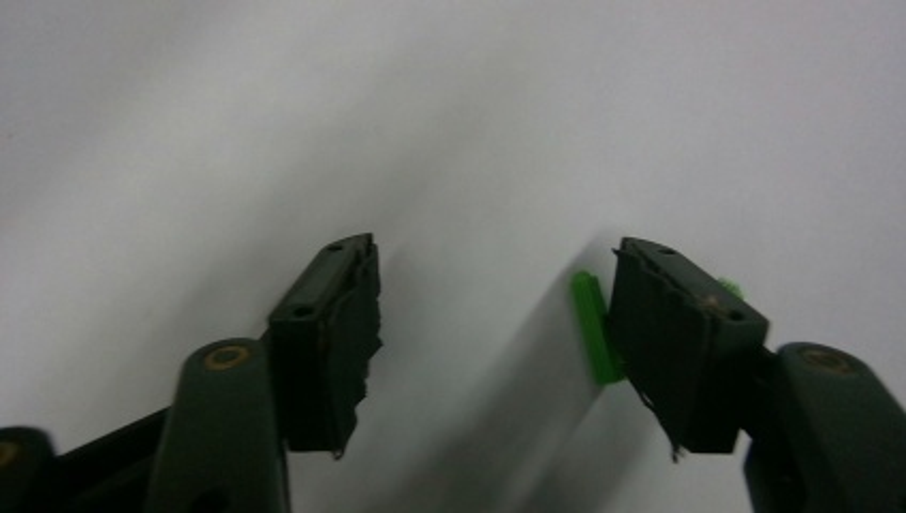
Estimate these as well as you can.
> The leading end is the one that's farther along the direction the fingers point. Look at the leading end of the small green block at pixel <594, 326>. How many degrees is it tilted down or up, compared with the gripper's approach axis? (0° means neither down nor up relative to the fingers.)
Up by 64 degrees.
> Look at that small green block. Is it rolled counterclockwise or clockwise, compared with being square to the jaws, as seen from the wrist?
Counterclockwise.
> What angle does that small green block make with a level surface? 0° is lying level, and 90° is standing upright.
2 degrees.
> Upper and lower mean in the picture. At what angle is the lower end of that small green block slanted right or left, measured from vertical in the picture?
Right by 14 degrees.
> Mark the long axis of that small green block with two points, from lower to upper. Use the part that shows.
<608, 383> and <580, 271>
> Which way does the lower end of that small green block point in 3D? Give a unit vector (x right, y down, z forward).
[0.20, 0.97, -0.14]
